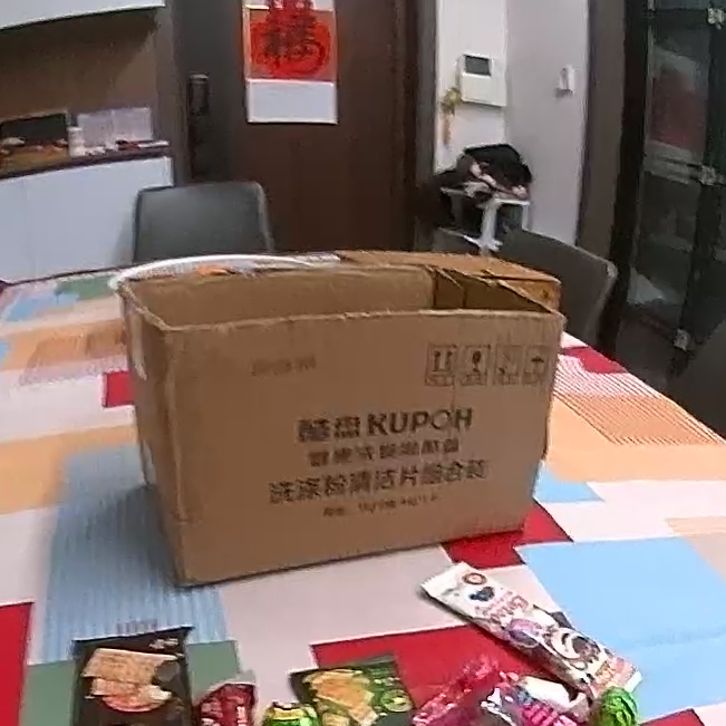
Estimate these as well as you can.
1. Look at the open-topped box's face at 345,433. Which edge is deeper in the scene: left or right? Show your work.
Normal (right, down, forward): [0.39, 0.31, -0.87]
Result: the right edge
